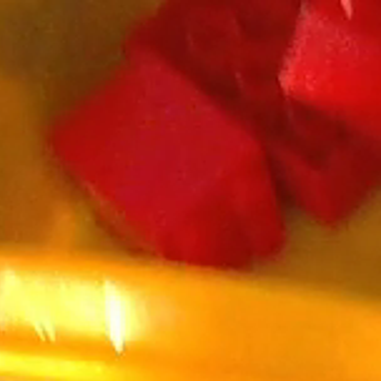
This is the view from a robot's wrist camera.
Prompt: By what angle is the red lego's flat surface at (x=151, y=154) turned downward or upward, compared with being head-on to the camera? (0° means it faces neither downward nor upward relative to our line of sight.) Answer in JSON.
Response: {"direction": "up", "degrees": 38}

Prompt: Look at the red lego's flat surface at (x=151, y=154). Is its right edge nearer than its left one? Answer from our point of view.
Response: Yes

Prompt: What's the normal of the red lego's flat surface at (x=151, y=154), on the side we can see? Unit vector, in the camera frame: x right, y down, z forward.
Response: [-0.27, -0.57, -0.78]

